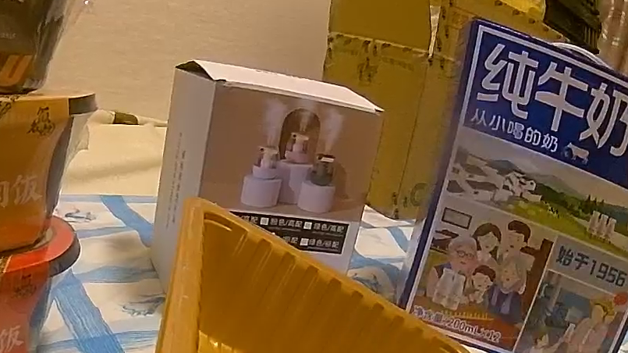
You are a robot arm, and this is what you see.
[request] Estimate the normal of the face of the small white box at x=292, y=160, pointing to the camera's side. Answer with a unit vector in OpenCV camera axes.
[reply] [0.39, 0.26, -0.88]
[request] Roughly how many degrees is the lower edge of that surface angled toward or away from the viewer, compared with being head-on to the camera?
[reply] away by 14 degrees
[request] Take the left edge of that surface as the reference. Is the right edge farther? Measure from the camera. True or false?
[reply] true
